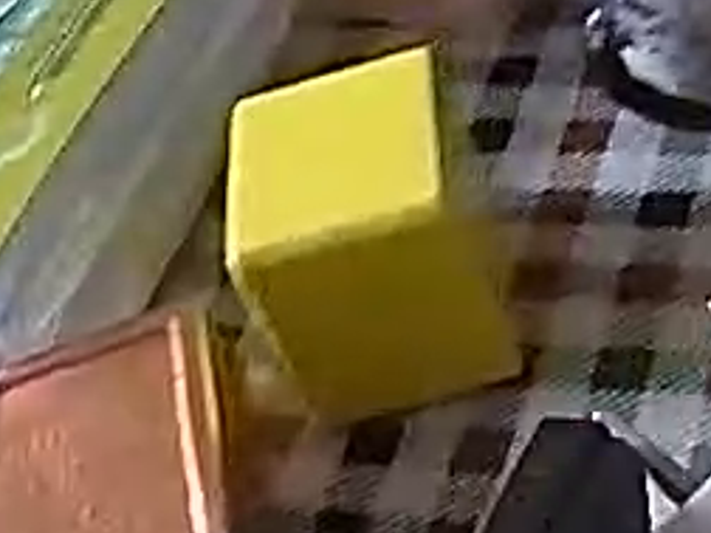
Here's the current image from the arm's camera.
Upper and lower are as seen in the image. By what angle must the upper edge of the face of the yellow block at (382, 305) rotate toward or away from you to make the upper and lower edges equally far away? Turn it away from me by 43°
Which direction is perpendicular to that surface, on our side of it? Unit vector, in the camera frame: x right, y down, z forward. x=0.02, y=0.66, z=-0.75
